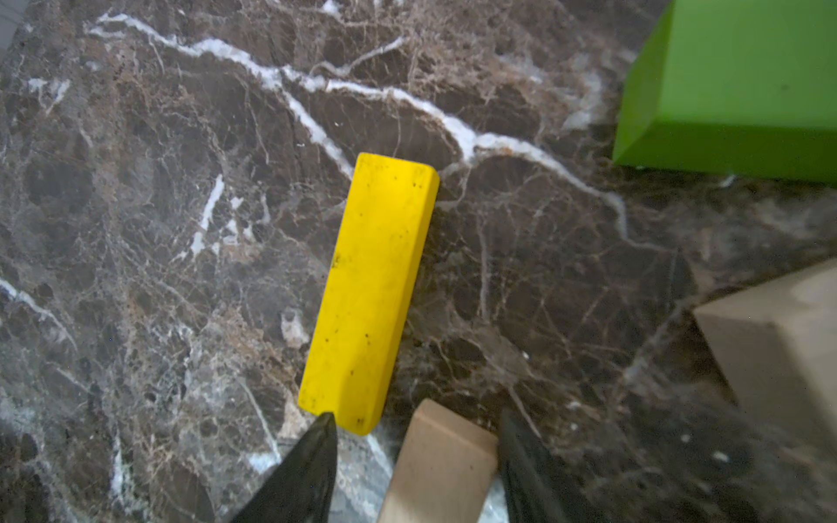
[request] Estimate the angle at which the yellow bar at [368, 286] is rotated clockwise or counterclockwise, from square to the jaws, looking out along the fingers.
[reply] 16° clockwise
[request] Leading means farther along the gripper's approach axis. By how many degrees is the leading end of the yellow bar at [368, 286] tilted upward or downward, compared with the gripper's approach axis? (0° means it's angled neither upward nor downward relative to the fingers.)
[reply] 64° upward
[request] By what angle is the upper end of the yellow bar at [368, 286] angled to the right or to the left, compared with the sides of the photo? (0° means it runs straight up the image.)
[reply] 14° to the right
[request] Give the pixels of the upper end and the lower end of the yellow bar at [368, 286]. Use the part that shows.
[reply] [399, 156] and [333, 429]
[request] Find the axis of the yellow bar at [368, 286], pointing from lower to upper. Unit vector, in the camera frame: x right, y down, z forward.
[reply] (0.25, -0.97, -0.01)
